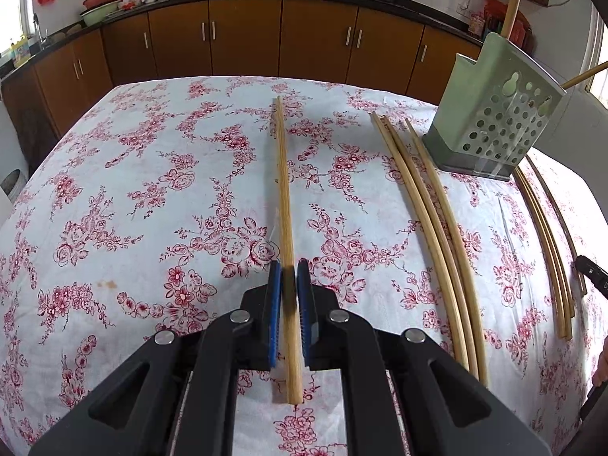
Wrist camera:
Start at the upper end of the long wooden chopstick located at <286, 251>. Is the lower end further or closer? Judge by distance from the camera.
Closer.

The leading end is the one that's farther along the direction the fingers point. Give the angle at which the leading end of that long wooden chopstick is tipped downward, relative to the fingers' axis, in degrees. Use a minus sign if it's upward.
-36

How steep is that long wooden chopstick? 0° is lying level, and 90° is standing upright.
0 deg.

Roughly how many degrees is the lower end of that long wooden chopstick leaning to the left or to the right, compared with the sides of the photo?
Right by 3 deg.

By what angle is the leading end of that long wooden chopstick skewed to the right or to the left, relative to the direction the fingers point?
Left by 3 deg.

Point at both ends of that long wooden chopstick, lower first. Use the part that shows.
<295, 405> and <279, 95>

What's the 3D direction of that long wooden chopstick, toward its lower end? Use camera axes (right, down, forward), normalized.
(0.09, 0.83, -0.55)

